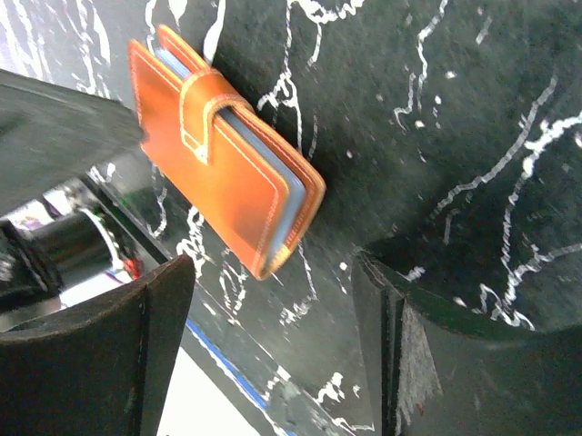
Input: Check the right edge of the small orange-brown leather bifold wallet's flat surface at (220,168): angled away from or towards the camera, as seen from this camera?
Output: towards the camera
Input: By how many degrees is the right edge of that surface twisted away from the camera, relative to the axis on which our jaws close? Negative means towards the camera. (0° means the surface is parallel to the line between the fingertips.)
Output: -45
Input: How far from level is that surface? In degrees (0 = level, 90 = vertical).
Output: 6 degrees
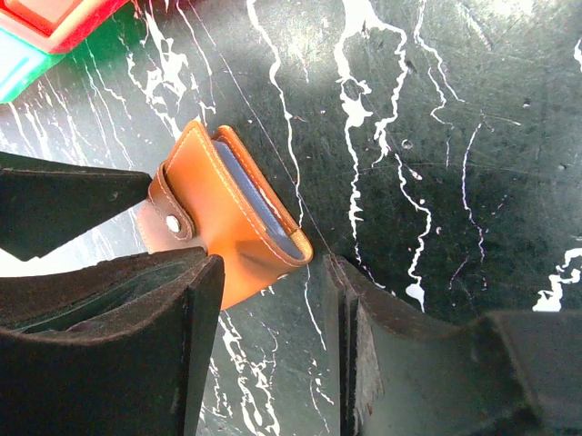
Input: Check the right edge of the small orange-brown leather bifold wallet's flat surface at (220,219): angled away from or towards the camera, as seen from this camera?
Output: towards the camera
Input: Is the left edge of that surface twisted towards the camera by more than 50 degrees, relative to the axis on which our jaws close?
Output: no
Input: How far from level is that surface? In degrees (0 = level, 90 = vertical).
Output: 2 degrees
